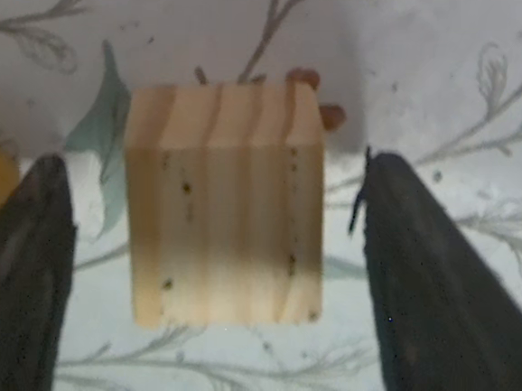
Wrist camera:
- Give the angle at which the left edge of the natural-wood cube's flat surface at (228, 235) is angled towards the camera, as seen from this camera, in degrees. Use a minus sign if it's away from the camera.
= 2
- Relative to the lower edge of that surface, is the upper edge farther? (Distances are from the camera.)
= No.
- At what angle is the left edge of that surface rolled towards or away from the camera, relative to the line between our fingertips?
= Towards the camera by 1°.
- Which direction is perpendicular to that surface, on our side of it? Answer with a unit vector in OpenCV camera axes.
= [0.07, 0.60, -0.80]
